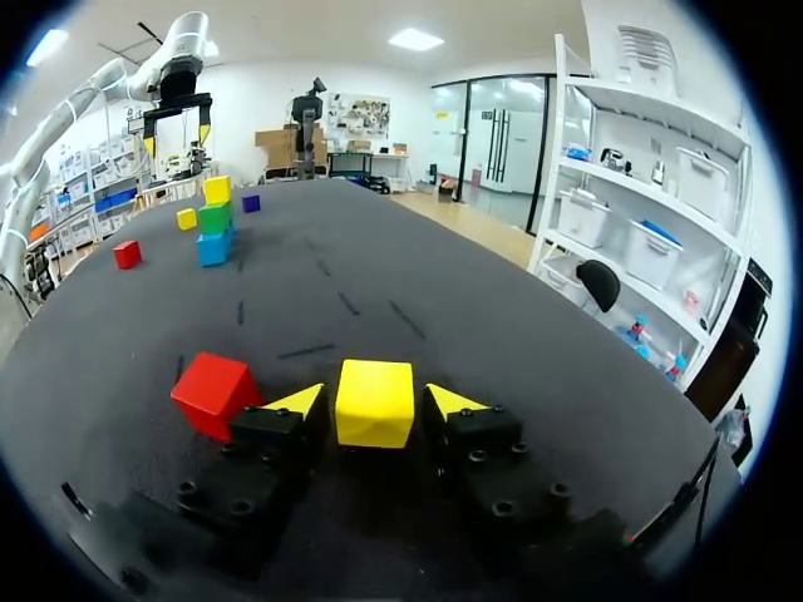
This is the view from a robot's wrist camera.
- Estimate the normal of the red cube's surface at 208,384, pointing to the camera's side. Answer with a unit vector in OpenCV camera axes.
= x=0.12, y=-0.84, z=-0.53
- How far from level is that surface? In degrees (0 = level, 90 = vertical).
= 1°
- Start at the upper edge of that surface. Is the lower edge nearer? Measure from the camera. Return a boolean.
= true
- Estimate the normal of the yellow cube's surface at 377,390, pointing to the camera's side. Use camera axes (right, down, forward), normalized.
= x=0.13, y=-0.81, z=-0.57
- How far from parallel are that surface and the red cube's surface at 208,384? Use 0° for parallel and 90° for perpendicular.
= 3°
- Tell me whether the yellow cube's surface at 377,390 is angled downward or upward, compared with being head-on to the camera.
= up
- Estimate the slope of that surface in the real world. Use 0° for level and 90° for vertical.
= 3°
